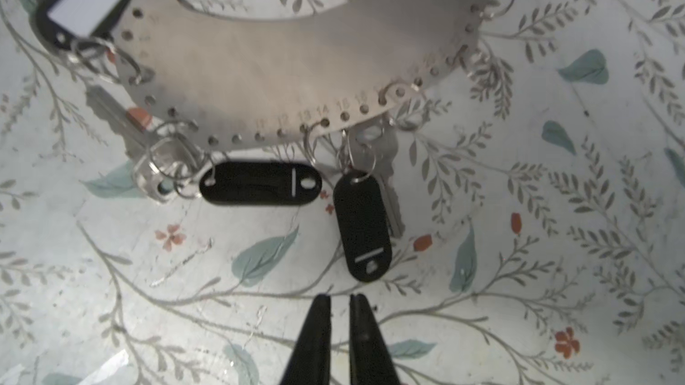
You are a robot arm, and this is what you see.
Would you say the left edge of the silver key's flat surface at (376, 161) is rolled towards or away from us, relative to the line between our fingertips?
towards us
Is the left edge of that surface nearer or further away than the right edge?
nearer
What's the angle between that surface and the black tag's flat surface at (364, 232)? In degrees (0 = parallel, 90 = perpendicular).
6 degrees
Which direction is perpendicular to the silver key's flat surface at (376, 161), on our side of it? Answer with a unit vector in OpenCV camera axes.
[0.16, 0.13, -0.98]
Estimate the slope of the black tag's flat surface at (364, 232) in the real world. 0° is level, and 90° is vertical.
6 degrees
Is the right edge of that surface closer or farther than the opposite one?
farther
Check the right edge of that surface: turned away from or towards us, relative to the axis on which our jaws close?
away from us
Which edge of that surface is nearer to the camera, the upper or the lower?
the upper edge
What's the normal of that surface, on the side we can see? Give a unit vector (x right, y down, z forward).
[0.24, 0.18, -0.95]
